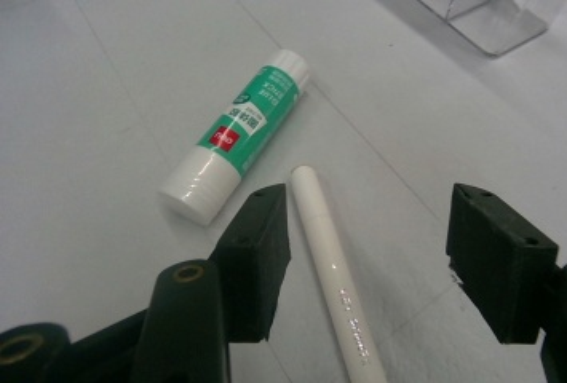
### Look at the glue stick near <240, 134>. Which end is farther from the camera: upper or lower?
the upper end

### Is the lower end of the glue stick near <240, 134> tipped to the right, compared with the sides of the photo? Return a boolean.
false

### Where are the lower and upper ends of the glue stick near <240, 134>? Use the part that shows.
<178, 213> and <300, 57>

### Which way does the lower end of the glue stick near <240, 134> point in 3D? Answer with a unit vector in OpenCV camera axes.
x=-0.49, y=0.79, z=-0.37

